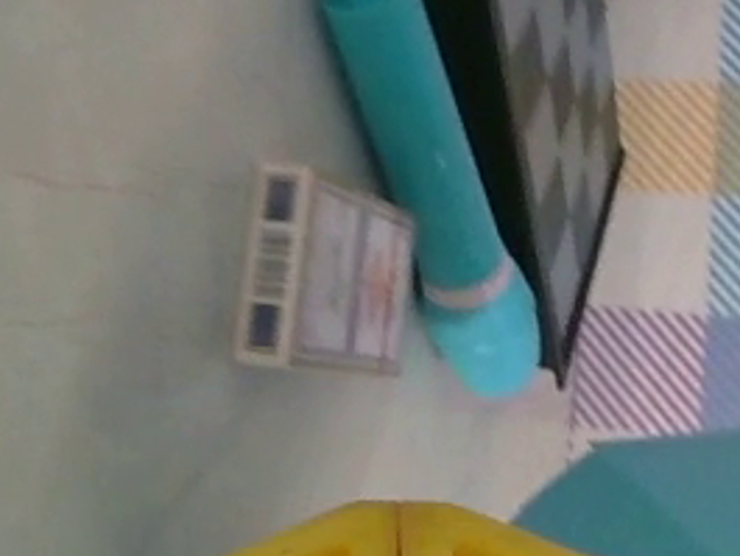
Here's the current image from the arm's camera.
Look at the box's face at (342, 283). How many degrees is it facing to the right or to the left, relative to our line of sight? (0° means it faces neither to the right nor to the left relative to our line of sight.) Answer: 65° right
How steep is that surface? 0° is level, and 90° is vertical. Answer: 1°
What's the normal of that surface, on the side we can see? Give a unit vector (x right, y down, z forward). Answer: x=0.91, y=0.06, z=-0.40
